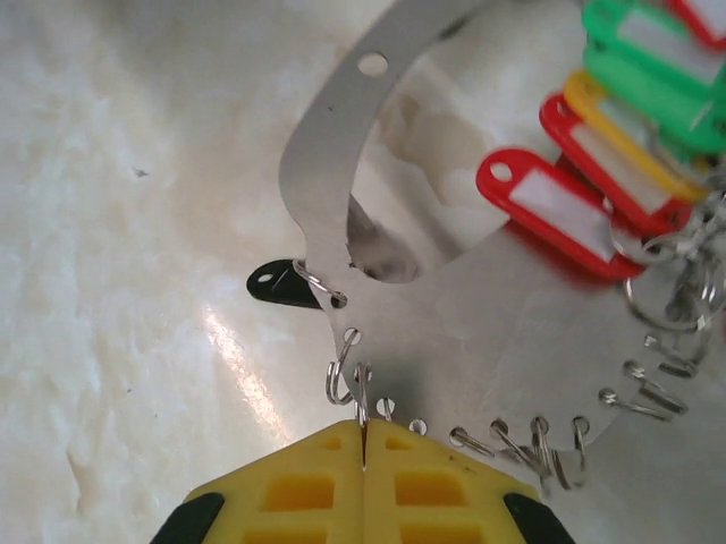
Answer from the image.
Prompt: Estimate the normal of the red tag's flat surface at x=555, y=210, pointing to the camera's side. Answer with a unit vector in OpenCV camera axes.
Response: (-0.03, -0.32, -0.95)

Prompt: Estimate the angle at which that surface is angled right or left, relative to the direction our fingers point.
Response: left by 2°

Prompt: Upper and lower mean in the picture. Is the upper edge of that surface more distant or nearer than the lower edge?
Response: more distant

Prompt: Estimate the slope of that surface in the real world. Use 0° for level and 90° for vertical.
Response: 16°

